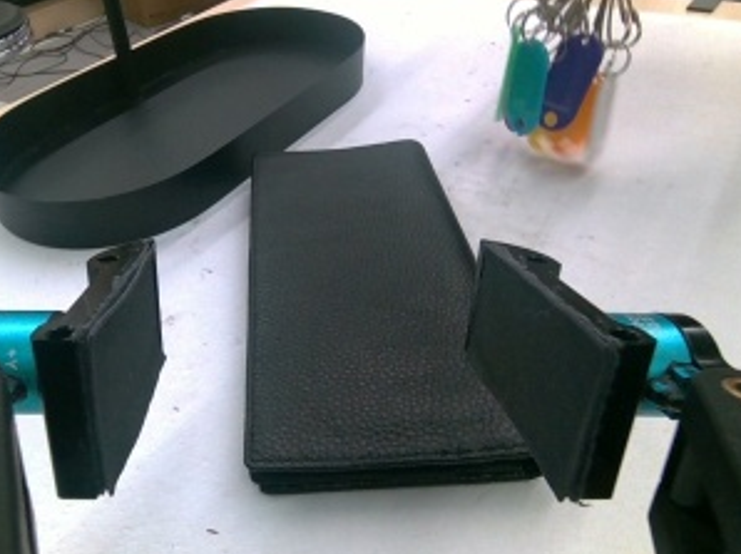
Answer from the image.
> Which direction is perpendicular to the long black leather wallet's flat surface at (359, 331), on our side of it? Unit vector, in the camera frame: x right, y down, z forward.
(0.05, -0.72, -0.69)
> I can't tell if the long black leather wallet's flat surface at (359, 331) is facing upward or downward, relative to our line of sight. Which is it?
Up
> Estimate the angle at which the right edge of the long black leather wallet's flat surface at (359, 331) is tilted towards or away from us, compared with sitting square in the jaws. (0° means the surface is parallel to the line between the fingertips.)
Towards by 4°
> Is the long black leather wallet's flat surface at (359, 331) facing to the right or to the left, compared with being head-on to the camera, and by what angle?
Right by 3°
